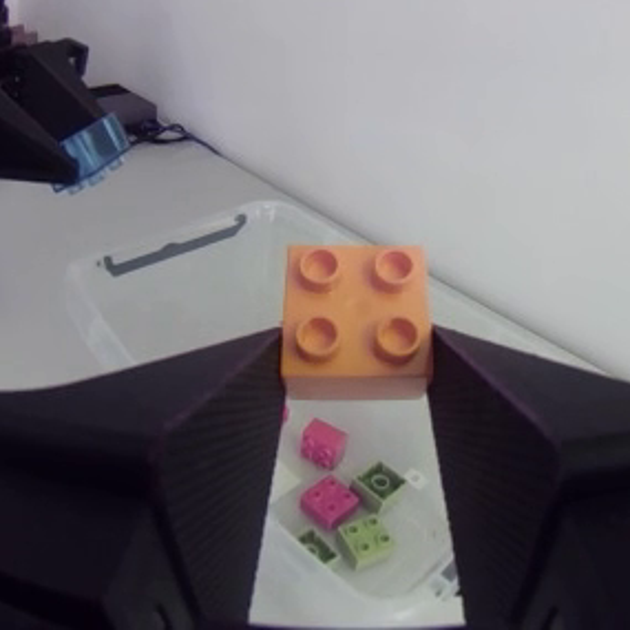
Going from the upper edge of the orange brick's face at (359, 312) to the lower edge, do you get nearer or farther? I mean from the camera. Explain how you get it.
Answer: Normal (right, down, forward): x=-0.07, y=-0.36, z=-0.93
Result: nearer
